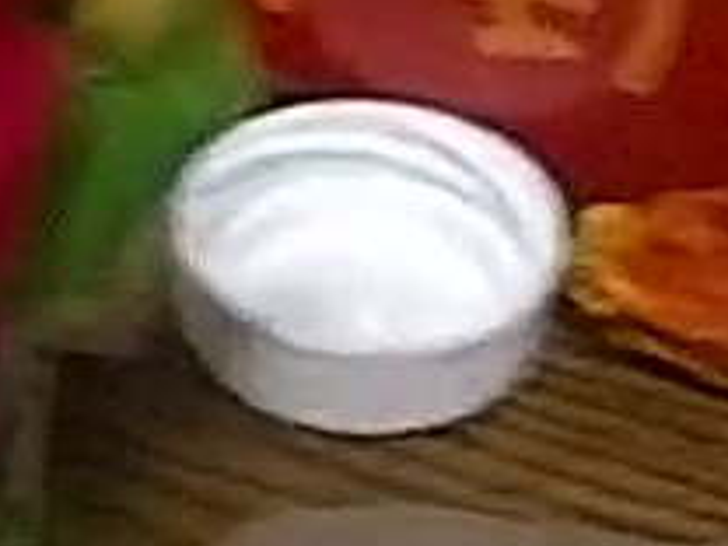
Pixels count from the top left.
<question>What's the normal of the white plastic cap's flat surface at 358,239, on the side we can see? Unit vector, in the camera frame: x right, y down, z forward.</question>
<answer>x=0.03, y=-0.67, z=-0.74</answer>
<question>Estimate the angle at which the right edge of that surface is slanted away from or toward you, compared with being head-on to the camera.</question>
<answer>2° away</answer>
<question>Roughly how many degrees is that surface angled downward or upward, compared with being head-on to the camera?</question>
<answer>43° up</answer>
